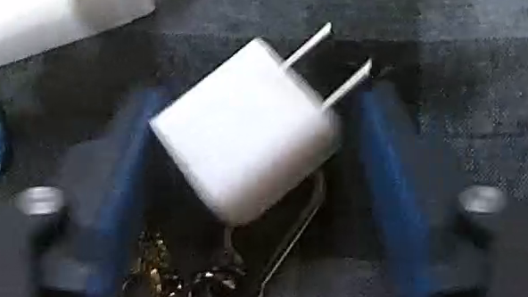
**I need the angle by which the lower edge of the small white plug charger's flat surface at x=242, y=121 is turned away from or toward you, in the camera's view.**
13° toward.

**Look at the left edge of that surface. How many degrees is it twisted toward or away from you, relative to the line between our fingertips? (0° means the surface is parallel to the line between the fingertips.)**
2° away.

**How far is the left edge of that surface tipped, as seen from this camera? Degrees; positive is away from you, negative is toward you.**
4

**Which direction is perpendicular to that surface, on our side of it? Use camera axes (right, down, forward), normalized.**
[-0.03, -0.18, -0.98]

